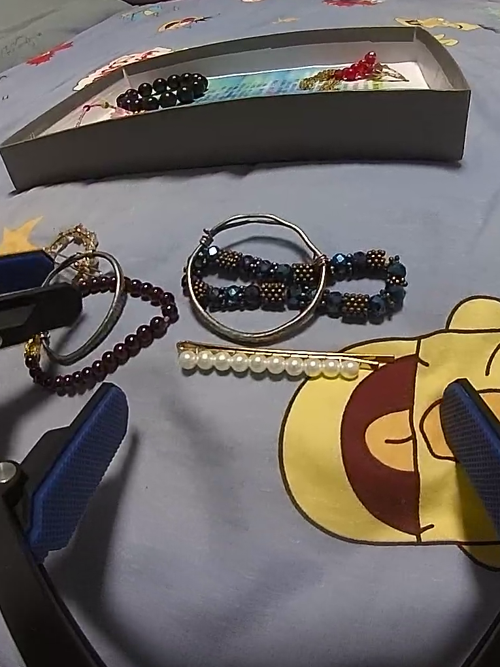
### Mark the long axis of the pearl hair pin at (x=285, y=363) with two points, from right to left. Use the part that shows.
(x=394, y=367) and (x=176, y=355)

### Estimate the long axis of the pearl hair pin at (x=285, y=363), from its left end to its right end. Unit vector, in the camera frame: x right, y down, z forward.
(0.98, 0.05, -0.21)

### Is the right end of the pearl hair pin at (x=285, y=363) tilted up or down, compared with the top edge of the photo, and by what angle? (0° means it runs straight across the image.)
down by 3 degrees

